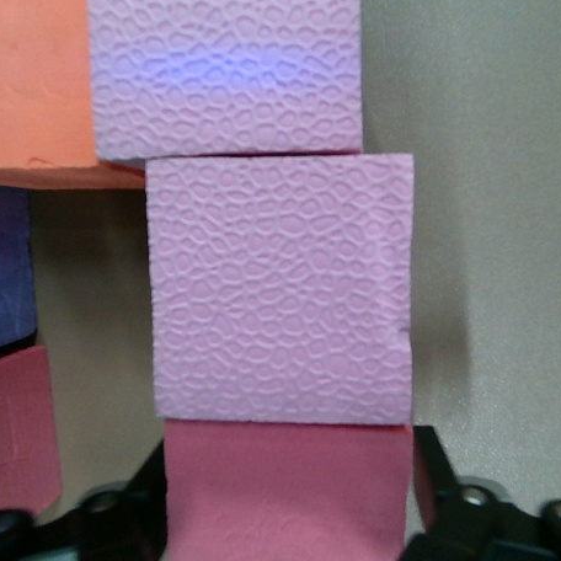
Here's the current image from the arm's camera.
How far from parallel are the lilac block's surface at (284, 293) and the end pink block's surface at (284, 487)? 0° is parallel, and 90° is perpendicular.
2°

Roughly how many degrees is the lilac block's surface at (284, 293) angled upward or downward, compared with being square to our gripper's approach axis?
2° upward

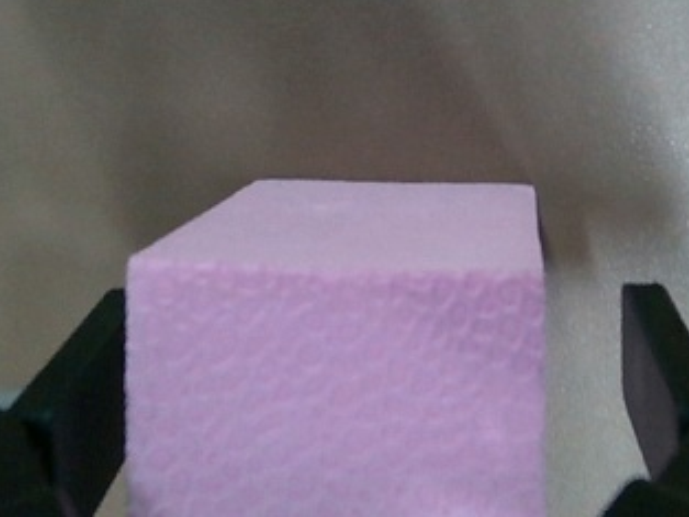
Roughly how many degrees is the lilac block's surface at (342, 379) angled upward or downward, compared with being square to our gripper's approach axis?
9° upward

